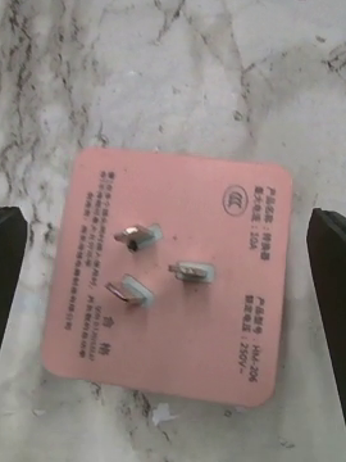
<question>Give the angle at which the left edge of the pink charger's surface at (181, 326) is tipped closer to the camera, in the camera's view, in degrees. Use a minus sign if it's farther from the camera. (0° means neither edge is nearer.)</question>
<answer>-8</answer>
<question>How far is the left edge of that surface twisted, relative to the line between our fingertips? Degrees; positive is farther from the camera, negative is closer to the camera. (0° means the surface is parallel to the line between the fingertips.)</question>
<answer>7</answer>
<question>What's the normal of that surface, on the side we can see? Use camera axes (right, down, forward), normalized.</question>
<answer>[-0.15, -0.10, -0.98]</answer>
